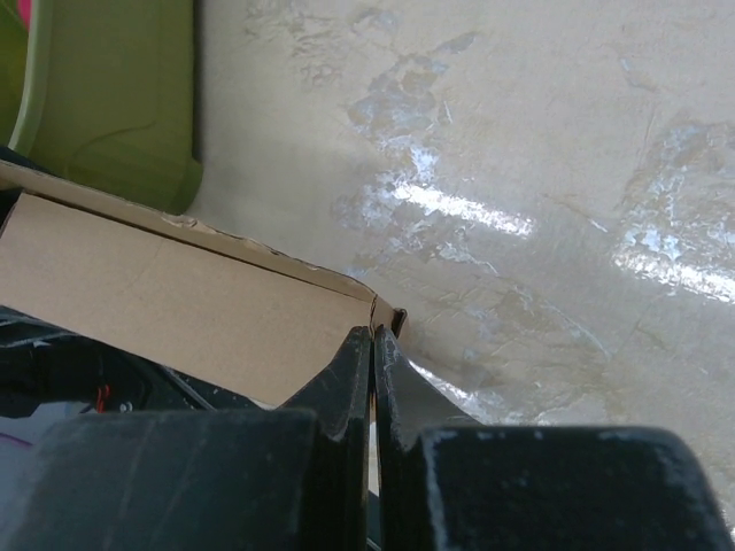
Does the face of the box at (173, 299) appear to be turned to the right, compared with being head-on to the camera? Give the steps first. Normal (right, down, forward): [-0.15, -0.19, -0.97]
Result: No
